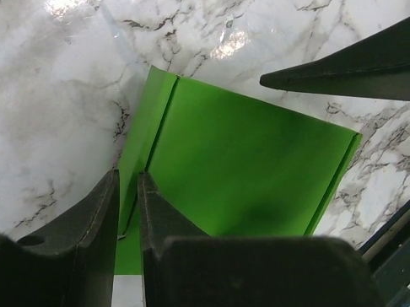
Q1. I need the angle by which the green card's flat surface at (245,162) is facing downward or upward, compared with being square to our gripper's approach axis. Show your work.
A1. Normal (right, down, forward): x=0.47, y=0.29, z=-0.84
Fingers: x=-0.12, y=-0.80, z=0.59
Result: upward by 35 degrees

